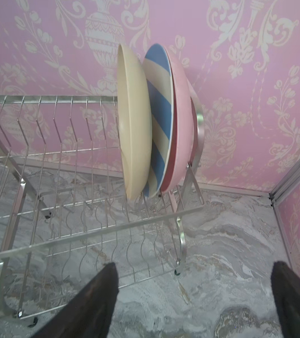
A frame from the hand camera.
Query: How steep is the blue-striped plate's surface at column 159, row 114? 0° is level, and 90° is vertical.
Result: 79°
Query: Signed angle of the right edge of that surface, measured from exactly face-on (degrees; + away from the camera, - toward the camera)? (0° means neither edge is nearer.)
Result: -70
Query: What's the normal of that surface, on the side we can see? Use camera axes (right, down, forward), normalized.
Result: x=-0.95, y=0.00, z=-0.31
